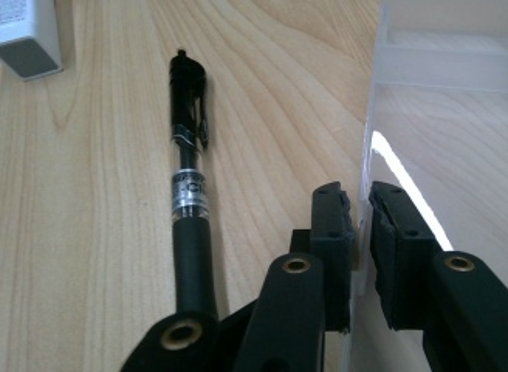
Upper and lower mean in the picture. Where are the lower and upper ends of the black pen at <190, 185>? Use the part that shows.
<192, 319> and <188, 50>
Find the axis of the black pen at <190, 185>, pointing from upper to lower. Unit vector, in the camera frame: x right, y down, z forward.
x=0.11, y=0.81, z=-0.57
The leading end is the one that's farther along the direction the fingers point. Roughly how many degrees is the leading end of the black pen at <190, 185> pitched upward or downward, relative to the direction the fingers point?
39 deg up
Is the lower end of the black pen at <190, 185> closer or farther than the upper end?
closer
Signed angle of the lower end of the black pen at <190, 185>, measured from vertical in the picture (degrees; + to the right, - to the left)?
1
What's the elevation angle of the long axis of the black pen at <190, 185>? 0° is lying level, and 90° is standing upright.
1 deg
